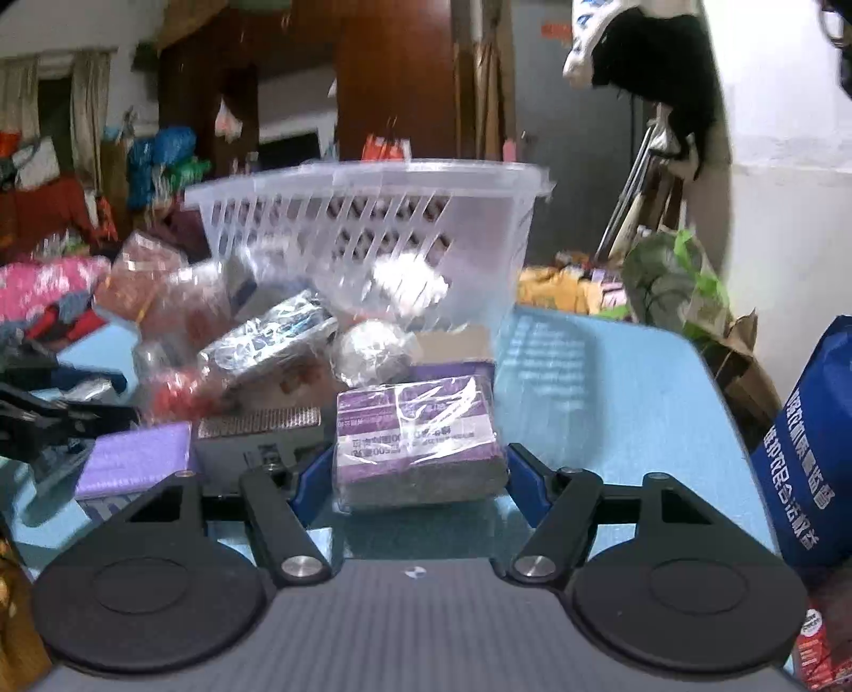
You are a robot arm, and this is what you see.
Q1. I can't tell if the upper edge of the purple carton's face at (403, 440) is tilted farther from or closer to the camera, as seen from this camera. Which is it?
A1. farther

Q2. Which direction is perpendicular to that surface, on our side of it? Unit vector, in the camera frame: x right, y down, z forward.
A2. x=-0.09, y=-0.79, z=-0.61

